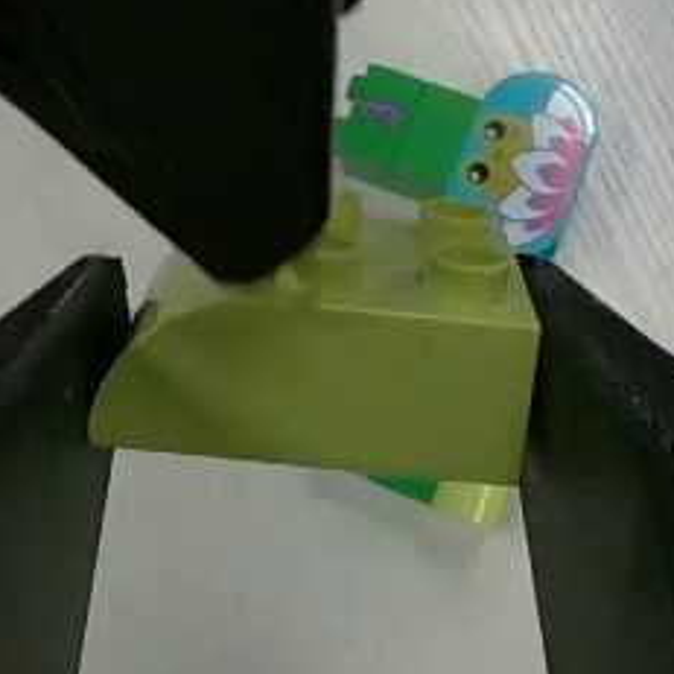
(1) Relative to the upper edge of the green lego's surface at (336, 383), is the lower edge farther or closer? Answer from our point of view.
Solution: Farther
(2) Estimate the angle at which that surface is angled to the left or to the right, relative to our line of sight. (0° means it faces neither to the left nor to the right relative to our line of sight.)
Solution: 1° left
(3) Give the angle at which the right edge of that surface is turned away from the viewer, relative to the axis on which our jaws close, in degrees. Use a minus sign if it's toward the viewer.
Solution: -1
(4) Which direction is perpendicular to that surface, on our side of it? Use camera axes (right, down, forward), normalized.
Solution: (-0.02, 0.43, -0.90)
